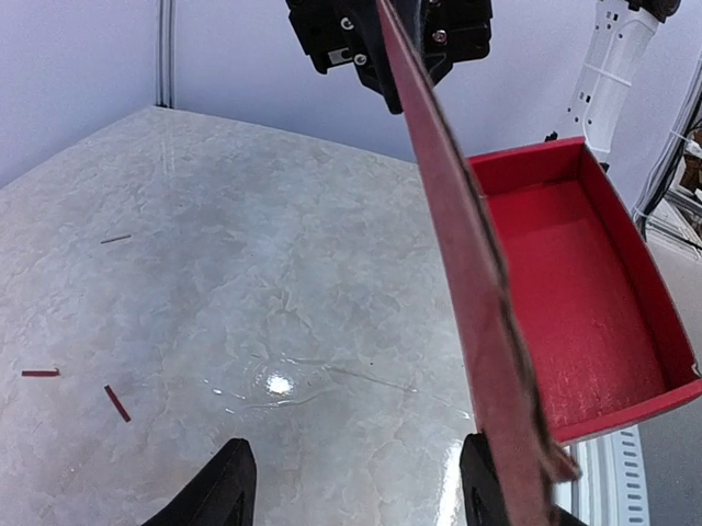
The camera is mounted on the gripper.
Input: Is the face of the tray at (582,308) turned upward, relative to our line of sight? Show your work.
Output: Normal (right, down, forward): x=-0.30, y=-0.54, z=-0.79
Result: Yep
